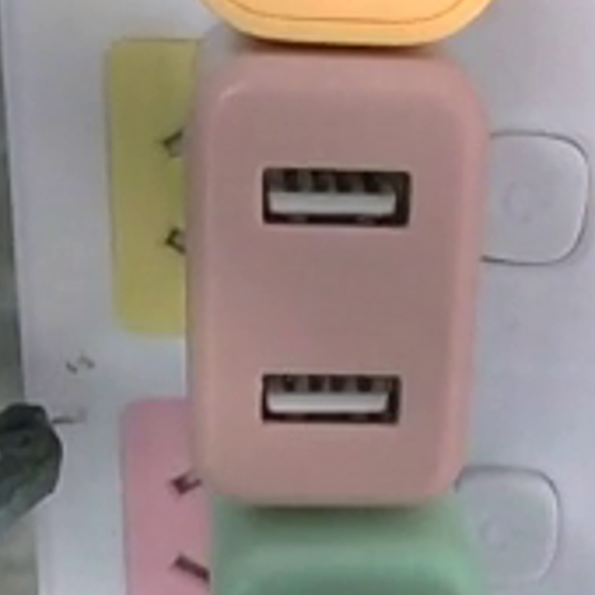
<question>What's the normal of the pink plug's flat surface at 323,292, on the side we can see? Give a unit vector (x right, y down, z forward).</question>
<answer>[0.00, 0.23, -0.97]</answer>
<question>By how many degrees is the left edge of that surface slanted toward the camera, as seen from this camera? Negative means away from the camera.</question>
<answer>1</answer>
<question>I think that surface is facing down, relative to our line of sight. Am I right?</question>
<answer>yep</answer>
